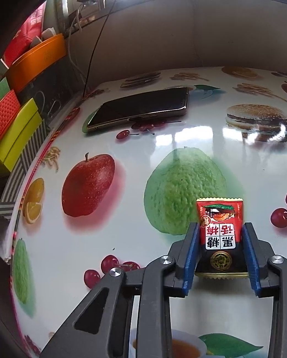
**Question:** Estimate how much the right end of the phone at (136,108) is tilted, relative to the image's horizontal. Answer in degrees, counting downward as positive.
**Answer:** -12

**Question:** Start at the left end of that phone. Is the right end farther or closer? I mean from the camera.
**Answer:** closer

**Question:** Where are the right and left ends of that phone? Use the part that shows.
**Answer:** (189,99) and (85,122)

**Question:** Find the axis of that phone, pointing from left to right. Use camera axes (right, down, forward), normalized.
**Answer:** (0.93, -0.10, -0.35)

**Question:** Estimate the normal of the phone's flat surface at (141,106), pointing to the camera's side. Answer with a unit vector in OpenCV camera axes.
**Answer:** (-0.36, -0.54, -0.77)

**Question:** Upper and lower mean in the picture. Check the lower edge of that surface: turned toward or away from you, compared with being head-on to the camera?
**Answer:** toward

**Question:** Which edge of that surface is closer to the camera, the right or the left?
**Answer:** right

